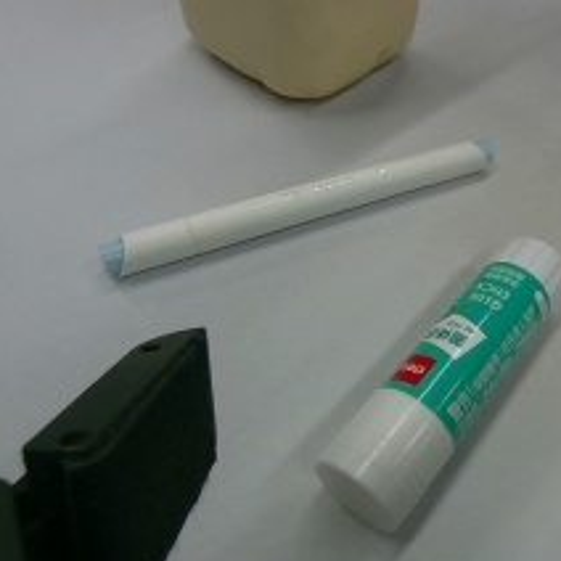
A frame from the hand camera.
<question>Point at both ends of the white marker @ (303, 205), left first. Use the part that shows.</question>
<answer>(104, 260) and (493, 152)</answer>
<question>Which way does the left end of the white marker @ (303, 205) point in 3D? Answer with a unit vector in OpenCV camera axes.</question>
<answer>[-0.93, 0.31, -0.19]</answer>
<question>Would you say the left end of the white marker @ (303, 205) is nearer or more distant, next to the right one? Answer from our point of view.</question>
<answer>Nearer</answer>
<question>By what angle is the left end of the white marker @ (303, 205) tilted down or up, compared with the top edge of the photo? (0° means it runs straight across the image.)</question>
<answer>16 degrees down</answer>
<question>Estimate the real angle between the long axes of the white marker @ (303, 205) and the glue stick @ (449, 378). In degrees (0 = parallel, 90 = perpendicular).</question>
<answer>27 degrees</answer>
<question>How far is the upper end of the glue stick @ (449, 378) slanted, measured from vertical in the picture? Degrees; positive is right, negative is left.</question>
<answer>38</answer>
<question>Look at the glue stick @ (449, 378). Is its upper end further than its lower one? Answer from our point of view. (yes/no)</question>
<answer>Yes</answer>
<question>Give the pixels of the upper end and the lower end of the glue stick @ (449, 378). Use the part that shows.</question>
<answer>(549, 247) and (347, 509)</answer>
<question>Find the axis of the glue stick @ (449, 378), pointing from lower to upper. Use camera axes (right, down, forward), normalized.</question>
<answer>[0.67, -0.62, 0.41]</answer>
